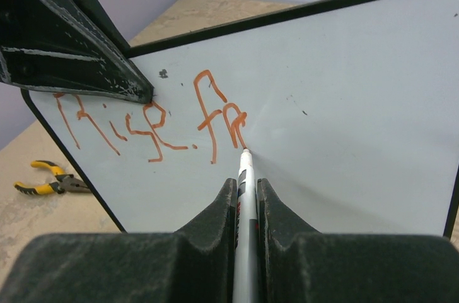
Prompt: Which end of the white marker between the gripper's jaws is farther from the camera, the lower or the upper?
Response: upper

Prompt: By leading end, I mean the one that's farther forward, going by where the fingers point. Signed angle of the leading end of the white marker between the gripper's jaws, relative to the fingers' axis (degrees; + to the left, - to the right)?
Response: 1

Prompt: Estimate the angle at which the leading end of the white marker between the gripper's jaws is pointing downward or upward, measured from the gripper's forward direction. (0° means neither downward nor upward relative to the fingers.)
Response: 25 degrees down

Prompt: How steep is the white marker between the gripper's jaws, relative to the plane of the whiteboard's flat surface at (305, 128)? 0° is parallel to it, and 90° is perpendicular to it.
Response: 73 degrees

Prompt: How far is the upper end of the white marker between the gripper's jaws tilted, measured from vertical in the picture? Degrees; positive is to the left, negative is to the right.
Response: 0

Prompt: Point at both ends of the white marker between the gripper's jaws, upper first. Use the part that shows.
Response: (246, 148) and (246, 302)

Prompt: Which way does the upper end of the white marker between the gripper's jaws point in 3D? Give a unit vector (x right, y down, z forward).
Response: x=0.06, y=-0.36, z=0.93

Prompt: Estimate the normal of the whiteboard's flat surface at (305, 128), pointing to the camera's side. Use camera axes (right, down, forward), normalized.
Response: x=-0.20, y=0.57, z=-0.80

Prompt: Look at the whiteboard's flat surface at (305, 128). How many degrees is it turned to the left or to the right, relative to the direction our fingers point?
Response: 8 degrees left

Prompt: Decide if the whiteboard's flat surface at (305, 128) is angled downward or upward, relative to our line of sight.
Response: down

